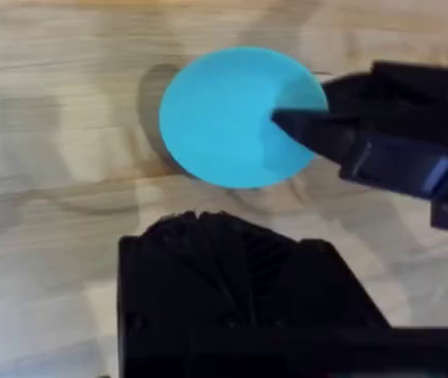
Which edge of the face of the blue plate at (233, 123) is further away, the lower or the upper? The lower edge.
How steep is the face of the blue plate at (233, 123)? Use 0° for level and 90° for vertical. 46 degrees.
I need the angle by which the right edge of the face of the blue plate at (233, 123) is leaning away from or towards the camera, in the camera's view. 3 degrees towards the camera.
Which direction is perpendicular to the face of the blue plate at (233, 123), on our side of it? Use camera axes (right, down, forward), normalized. [-0.07, 0.48, -0.87]
